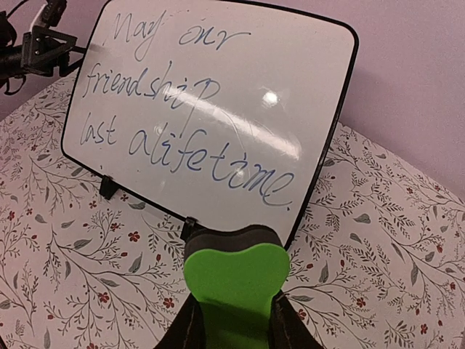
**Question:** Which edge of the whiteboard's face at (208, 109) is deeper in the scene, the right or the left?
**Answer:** left

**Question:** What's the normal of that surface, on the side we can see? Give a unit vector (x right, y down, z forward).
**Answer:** [-0.28, 0.09, -0.96]

